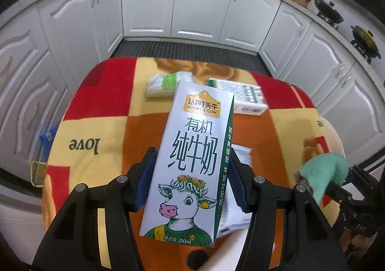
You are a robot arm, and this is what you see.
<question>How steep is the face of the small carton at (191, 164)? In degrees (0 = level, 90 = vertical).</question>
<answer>11°.</answer>
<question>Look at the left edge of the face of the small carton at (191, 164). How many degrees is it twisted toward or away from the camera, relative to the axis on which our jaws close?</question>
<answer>Toward the camera by 4°.</answer>
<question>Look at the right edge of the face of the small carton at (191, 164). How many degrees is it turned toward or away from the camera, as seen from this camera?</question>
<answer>Away from the camera by 5°.</answer>
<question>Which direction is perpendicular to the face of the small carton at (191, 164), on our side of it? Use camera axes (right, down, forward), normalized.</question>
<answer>(0.09, -0.28, -0.95)</answer>
